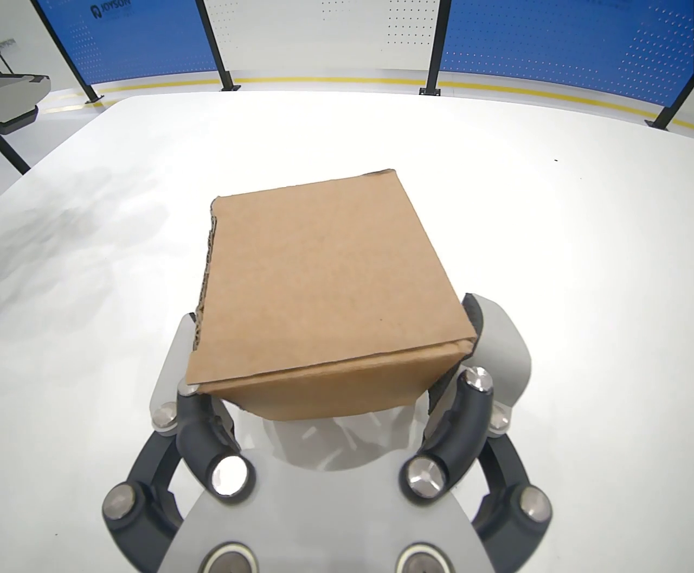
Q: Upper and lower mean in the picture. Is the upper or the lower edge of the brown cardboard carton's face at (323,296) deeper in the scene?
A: upper
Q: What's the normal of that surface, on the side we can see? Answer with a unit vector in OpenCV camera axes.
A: (-0.02, -0.52, -0.85)
